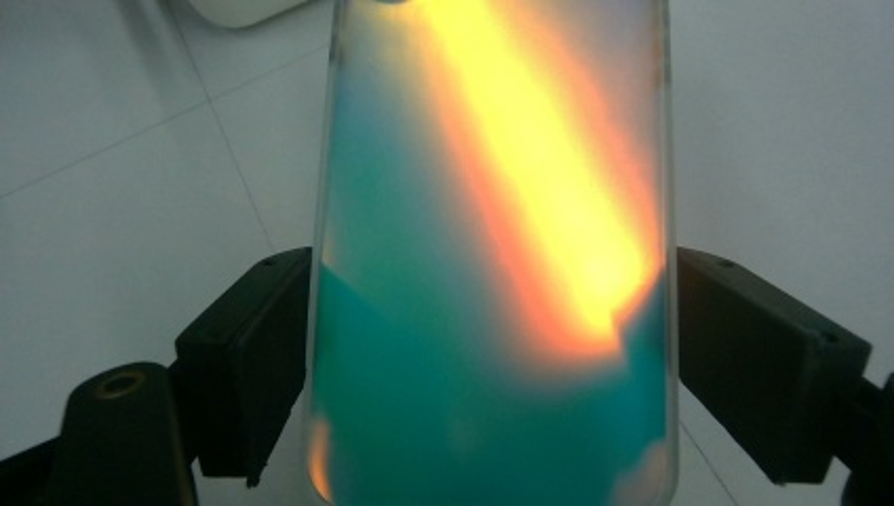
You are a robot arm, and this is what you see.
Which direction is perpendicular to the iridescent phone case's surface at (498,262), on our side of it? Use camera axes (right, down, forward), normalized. [0.00, -0.12, -0.99]
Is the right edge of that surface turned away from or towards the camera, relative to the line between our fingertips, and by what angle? Towards by 1 degree
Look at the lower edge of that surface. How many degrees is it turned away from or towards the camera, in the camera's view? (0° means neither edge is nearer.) Towards by 6 degrees
